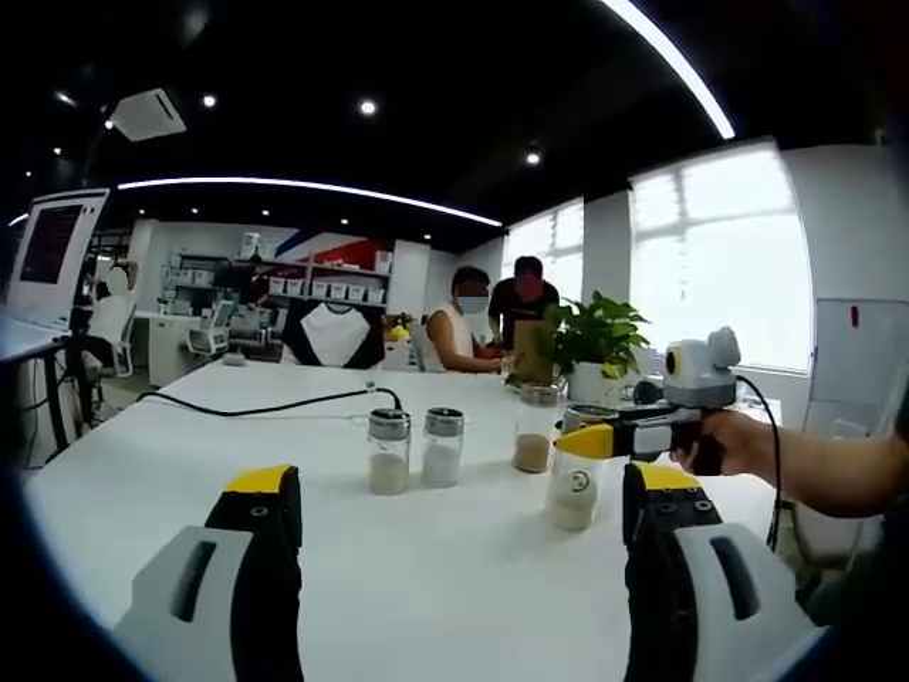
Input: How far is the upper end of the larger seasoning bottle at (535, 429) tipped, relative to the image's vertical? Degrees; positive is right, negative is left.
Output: 9
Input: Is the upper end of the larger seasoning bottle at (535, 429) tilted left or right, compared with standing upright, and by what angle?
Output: 0 degrees
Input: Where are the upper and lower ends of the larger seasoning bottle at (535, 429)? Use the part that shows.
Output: (541, 385) and (528, 472)
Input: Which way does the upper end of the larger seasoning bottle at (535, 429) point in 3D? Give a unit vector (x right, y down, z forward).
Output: x=0.09, y=-0.99, z=-0.06
